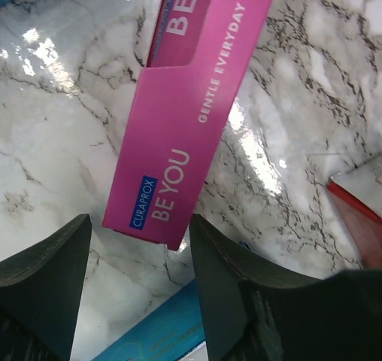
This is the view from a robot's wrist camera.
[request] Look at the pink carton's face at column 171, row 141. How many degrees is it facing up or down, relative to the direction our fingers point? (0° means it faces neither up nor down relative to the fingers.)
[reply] Up by 27°
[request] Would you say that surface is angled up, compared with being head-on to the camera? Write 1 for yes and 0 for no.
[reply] 0
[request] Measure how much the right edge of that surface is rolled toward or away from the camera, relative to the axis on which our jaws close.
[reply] Toward by 6°
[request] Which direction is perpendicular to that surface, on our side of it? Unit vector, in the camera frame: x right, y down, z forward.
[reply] [0.03, 0.39, -0.92]
